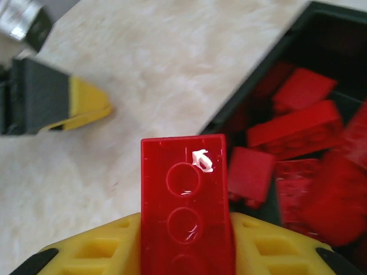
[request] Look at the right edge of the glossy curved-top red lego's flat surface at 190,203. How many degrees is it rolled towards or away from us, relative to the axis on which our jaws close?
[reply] 10 degrees towards us
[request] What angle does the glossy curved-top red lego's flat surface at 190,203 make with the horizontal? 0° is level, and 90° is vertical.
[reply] 17 degrees
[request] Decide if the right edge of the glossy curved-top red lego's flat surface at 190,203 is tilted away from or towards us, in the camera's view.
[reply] towards us
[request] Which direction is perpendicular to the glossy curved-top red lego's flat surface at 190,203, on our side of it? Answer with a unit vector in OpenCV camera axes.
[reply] [-0.17, -0.16, -0.97]
